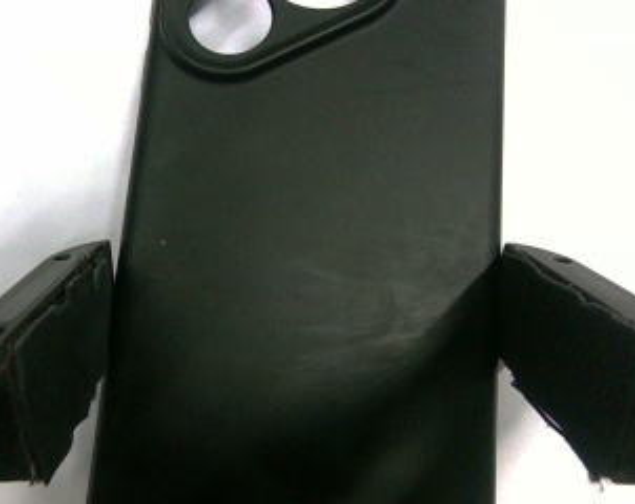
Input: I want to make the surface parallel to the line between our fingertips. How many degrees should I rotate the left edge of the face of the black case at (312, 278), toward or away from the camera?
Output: Turn it toward the camera by 3 deg
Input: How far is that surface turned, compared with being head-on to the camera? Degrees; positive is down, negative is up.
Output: -4
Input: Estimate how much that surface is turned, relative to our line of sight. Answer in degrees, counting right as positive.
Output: 4
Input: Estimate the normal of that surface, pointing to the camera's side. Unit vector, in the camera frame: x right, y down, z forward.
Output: (0.08, -0.12, -0.99)
